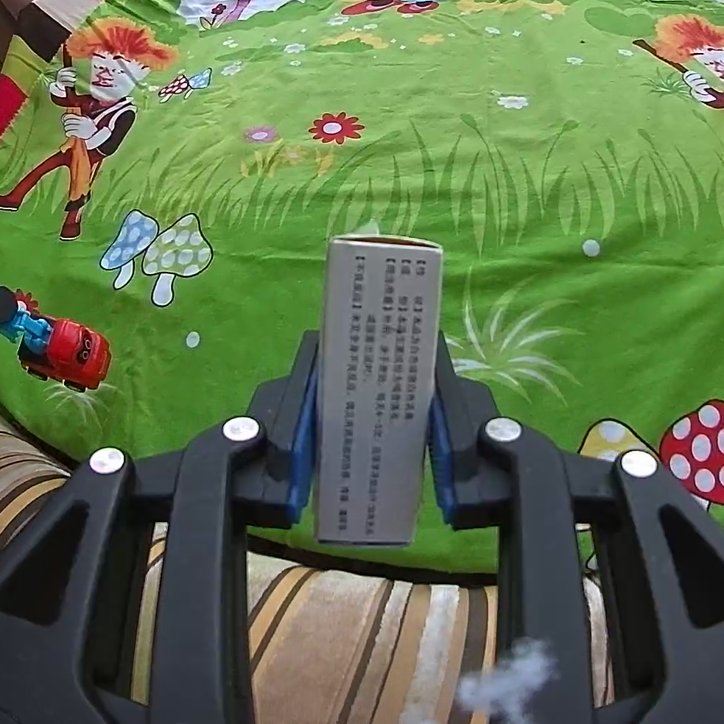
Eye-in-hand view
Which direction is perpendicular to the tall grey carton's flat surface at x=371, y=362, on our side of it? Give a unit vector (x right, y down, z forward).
(0.00, 0.21, -0.98)
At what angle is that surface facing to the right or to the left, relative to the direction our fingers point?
2° right
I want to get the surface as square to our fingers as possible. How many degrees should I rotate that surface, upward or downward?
turn it 20° down
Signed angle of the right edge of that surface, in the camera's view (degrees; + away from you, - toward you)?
1
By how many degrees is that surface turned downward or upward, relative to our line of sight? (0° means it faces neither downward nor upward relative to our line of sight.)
12° down
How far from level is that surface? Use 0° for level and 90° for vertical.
31°
